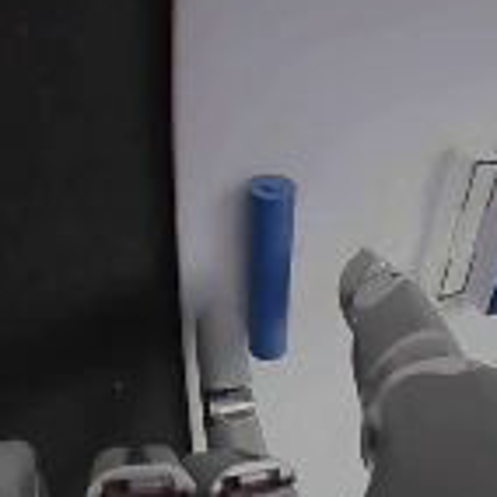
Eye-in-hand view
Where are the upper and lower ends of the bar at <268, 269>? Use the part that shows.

<272, 176> and <266, 362>

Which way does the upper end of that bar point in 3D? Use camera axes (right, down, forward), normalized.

(0.01, -0.88, -0.47)

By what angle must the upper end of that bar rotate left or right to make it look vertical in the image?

Turn it left by 2°.

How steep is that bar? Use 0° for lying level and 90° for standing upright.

0°.

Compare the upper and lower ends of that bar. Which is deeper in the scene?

Lower.

